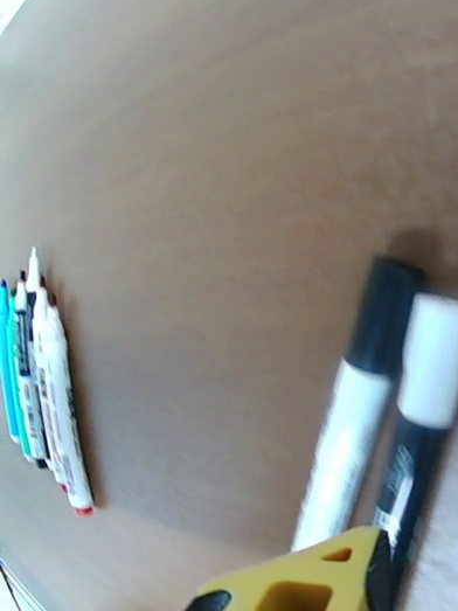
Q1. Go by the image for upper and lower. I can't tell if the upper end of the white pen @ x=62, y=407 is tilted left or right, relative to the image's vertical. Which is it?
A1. left

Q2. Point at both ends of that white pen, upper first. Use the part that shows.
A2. x=52, y=296 and x=85, y=515

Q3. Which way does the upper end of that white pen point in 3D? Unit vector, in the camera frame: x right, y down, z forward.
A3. x=-0.03, y=-1.00, z=-0.02

